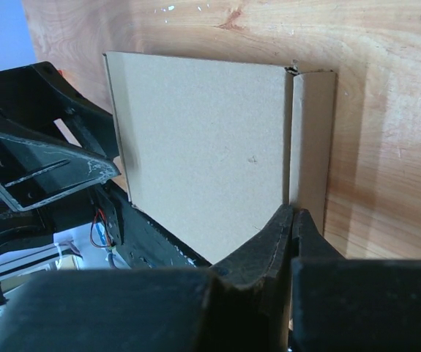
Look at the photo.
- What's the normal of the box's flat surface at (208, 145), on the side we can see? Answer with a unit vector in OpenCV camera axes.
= (-0.82, 0.25, -0.51)
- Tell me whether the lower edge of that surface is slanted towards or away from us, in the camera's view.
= away
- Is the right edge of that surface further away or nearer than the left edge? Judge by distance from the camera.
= nearer
